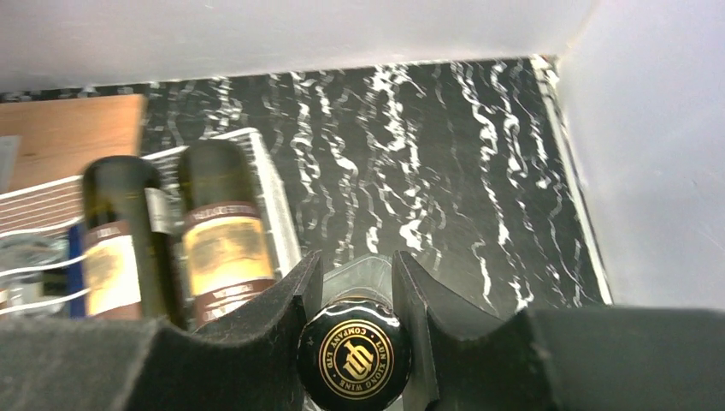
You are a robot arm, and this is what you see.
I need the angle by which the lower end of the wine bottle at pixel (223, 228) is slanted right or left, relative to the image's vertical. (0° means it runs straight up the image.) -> Right by 10 degrees
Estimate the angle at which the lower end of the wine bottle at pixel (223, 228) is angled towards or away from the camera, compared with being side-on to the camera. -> Towards the camera by 28 degrees
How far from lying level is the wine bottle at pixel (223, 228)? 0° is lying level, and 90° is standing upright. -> 5 degrees
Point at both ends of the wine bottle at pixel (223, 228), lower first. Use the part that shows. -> (239, 317) and (208, 139)
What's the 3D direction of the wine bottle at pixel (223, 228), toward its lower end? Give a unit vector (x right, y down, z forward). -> [0.31, 0.85, -0.42]
